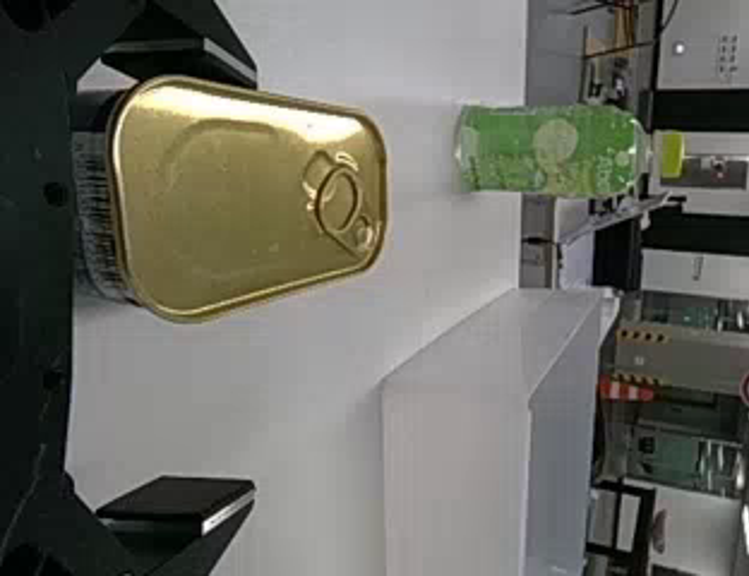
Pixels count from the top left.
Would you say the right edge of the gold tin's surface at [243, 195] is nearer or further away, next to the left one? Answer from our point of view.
further away
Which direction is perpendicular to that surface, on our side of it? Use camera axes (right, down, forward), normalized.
x=0.83, y=0.10, z=-0.54
